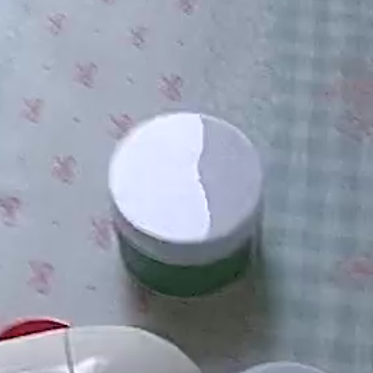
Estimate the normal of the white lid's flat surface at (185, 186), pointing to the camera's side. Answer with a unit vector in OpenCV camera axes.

[-0.02, -0.52, -0.85]

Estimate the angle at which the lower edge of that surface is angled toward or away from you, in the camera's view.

toward by 32 deg

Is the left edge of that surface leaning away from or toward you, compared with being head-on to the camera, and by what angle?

away by 2 deg

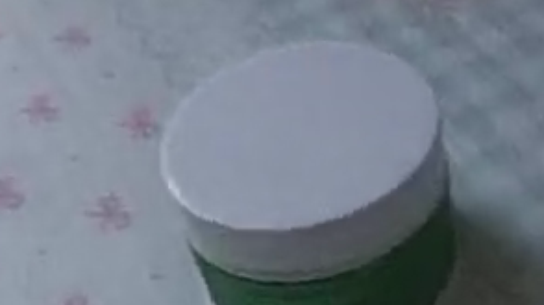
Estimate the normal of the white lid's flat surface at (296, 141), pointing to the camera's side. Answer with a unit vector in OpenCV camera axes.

[-0.19, -0.69, -0.70]

